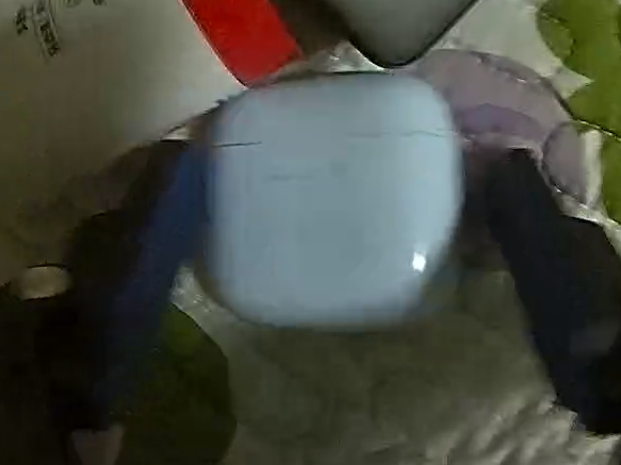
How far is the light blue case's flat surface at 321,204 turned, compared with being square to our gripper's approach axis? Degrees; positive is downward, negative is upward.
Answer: -35
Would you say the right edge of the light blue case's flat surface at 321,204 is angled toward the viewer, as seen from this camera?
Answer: yes
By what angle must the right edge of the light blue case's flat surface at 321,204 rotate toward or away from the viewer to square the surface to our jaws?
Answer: turn it away from the viewer by 7 degrees
